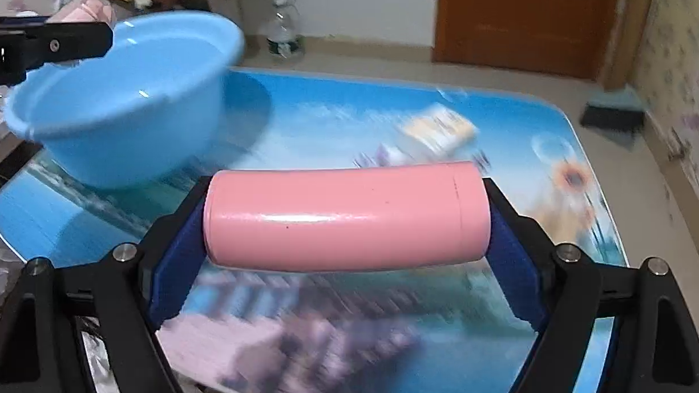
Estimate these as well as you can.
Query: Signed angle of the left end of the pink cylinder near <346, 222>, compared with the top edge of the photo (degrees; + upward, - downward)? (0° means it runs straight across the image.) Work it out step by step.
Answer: Ends: left <203, 220>; right <489, 208>
Result: -3
